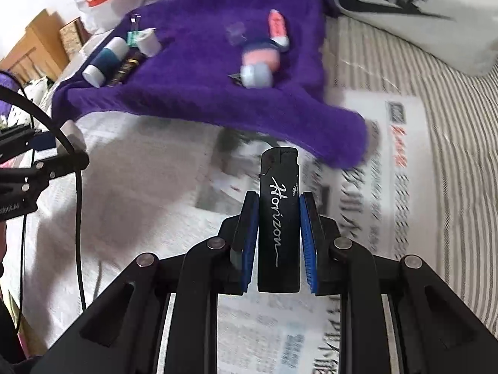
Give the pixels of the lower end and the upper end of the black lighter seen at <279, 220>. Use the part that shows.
<278, 292> and <281, 147>
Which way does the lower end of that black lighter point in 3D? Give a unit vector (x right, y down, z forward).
x=-0.07, y=0.97, z=-0.22
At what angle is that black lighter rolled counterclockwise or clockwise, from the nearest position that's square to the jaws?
Clockwise by 2°.
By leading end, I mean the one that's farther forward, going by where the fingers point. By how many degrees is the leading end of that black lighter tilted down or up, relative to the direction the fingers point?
Up by 50°.
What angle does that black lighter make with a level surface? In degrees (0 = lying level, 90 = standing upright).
7°.
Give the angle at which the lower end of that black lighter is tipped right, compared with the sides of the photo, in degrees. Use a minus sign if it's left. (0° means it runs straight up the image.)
-1
